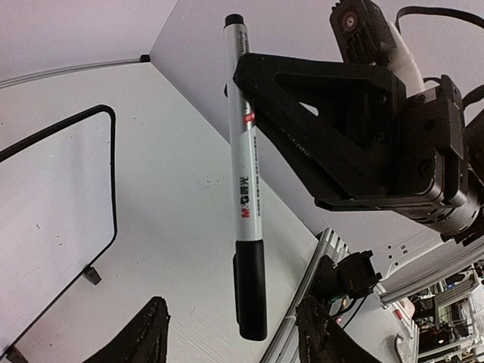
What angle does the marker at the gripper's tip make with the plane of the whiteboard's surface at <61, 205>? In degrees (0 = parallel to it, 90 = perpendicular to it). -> 31°
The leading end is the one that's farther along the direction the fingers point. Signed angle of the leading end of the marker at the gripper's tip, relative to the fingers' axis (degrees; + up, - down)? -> 58
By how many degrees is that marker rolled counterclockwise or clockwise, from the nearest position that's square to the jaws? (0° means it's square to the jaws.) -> Counterclockwise by 4°
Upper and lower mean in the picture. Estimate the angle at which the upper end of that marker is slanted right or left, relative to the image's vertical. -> Left by 4°
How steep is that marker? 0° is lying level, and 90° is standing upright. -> 28°
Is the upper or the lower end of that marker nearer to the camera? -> Lower
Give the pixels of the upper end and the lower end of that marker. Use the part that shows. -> <232, 14> and <255, 341>
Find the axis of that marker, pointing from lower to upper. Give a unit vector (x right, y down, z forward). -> (-0.07, -0.99, 0.10)
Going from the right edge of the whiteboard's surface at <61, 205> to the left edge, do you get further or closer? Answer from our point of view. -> Closer
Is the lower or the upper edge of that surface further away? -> Lower
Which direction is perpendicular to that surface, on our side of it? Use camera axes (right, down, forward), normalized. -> (0.88, 0.45, -0.12)
